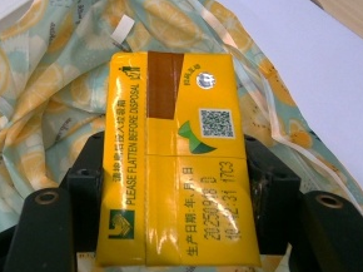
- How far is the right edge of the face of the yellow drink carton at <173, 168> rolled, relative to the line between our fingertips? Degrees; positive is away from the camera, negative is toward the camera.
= -1
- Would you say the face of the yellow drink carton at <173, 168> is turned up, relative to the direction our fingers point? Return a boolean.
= True
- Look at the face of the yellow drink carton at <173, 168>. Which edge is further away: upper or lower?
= The upper edge.
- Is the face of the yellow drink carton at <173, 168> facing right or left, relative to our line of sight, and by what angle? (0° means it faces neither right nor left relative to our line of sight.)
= Right by 6 deg.
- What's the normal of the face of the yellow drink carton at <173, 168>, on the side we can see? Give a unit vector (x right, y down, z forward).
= [0.12, -0.37, -0.92]
